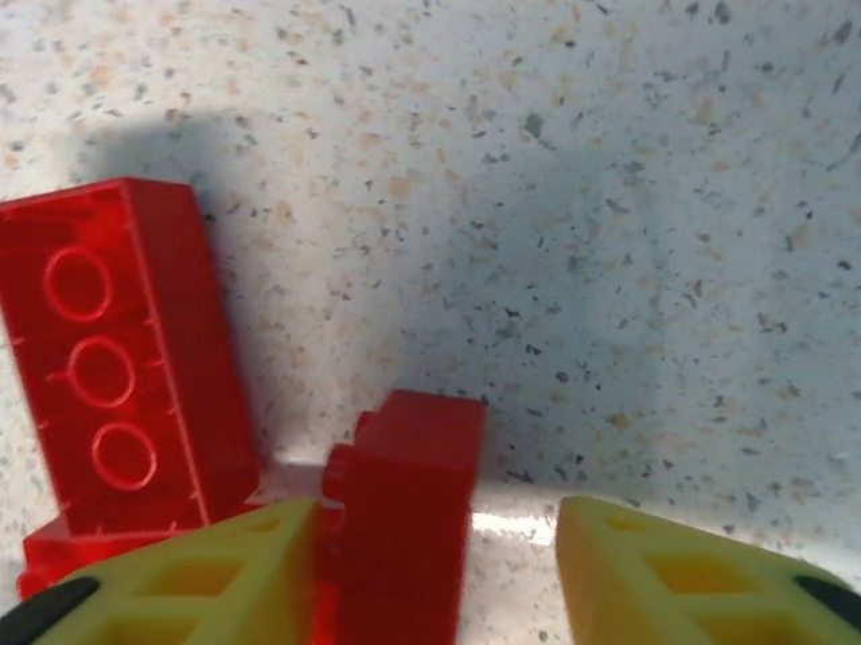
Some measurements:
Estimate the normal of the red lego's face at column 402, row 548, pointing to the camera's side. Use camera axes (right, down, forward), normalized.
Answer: [-0.11, 0.18, -0.98]
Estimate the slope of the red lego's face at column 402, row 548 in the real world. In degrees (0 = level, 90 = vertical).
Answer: 3 degrees.
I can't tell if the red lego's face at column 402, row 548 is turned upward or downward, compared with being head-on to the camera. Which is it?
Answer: Down.
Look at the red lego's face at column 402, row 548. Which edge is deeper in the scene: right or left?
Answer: Left.
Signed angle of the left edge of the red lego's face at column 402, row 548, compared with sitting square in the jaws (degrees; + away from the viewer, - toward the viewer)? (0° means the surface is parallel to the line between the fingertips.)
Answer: 5
